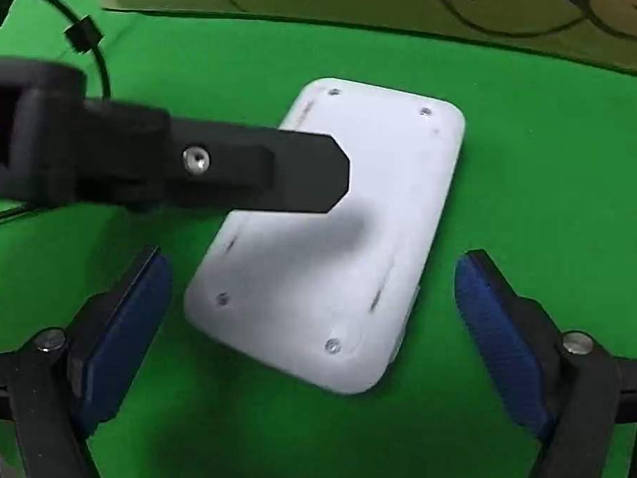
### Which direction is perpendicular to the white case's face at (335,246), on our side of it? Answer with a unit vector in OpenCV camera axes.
(-0.14, -0.38, -0.92)

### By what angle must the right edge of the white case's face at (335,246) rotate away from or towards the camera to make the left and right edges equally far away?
turn it away from the camera by 6°

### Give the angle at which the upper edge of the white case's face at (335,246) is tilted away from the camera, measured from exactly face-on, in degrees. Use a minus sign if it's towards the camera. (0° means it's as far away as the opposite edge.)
21

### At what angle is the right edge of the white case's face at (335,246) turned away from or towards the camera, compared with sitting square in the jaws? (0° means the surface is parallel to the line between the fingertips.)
towards by 9°

